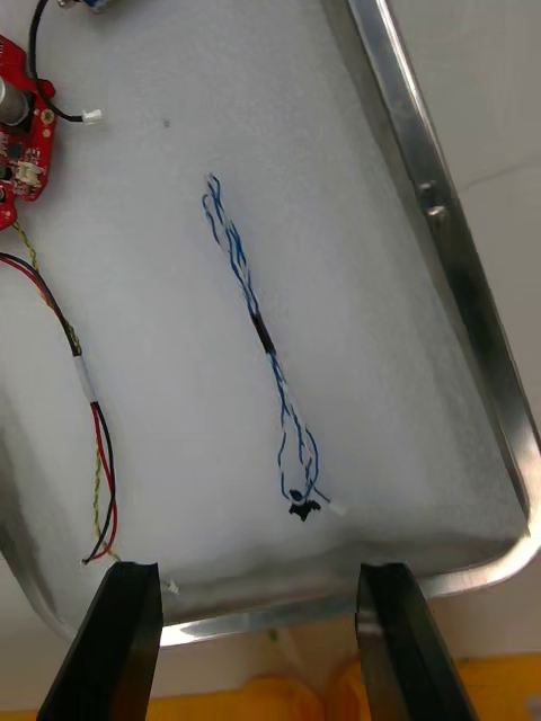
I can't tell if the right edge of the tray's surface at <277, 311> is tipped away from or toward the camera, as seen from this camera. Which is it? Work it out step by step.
Normal (right, down, forward): [-0.18, 0.21, -0.96]
Result: Toward the camera.
